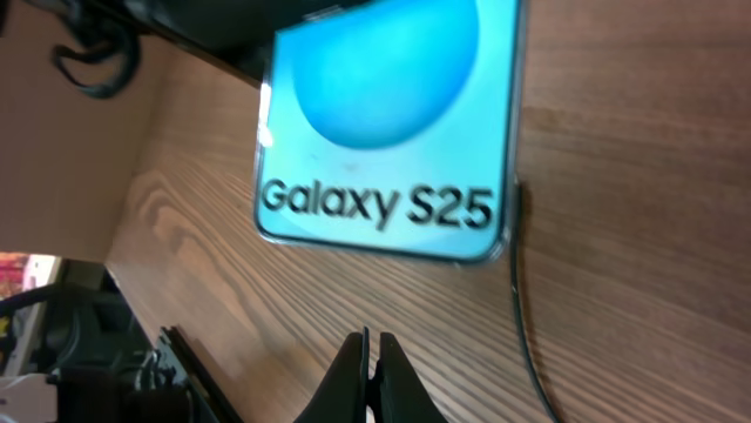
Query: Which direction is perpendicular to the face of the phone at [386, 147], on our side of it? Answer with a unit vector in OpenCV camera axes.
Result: (-0.42, -0.09, -0.90)
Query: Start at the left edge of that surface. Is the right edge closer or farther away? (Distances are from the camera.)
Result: Closer
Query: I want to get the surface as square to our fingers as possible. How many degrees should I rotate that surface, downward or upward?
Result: Turn it down by 30°
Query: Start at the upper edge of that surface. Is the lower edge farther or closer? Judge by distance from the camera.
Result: Closer
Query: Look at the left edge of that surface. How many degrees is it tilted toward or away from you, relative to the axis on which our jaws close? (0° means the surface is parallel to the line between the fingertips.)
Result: Away by 25°
